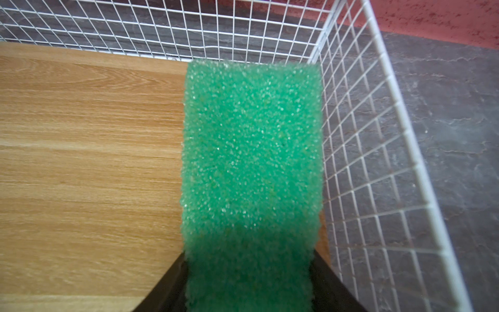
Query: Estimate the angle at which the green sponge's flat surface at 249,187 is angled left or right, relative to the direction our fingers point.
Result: left by 1°
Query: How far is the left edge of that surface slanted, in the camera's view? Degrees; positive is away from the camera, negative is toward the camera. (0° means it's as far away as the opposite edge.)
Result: -1
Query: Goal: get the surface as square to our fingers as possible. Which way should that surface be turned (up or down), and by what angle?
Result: turn it down by 31°
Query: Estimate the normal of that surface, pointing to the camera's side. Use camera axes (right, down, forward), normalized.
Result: [0.01, -0.05, -1.00]
